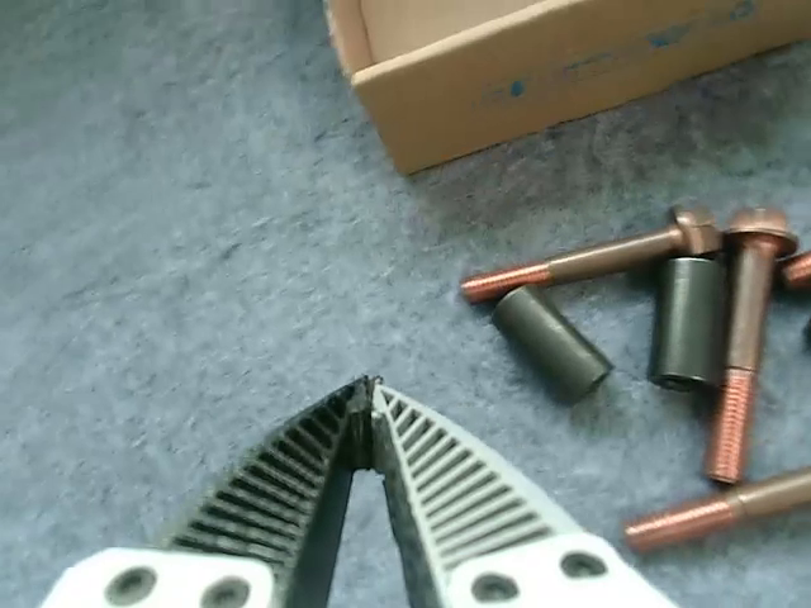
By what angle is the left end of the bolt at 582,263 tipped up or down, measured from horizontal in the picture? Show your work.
Ends: left 462,292; right 719,229
Result: down by 14°
